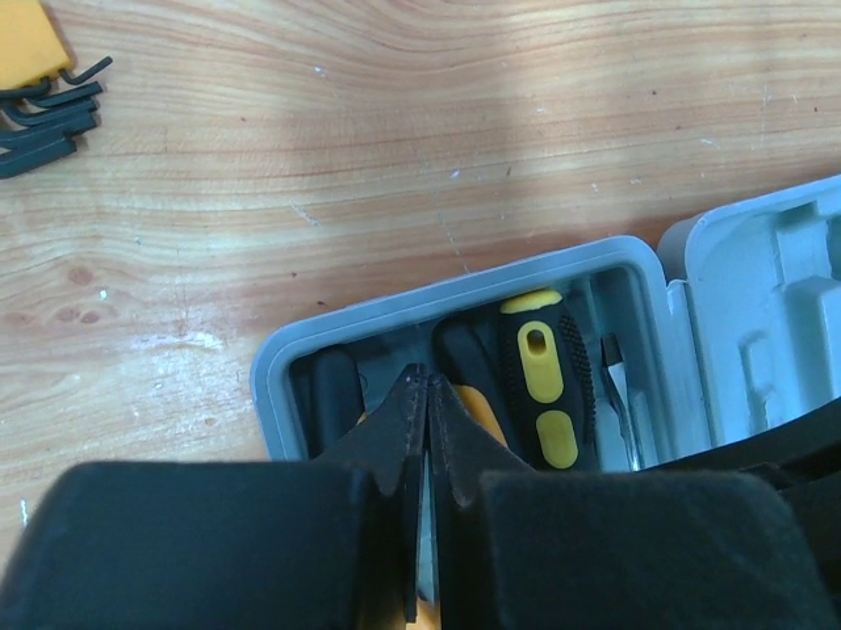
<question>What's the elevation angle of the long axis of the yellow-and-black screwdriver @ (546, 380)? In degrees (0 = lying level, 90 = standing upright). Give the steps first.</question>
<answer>Ends: upper (529, 292); lower (564, 474)
Axis, lower to upper (right, down, forward): [-0.22, -0.97, -0.10]
Up: [0.23, 0.08, -0.97]
Result: 2°</answer>
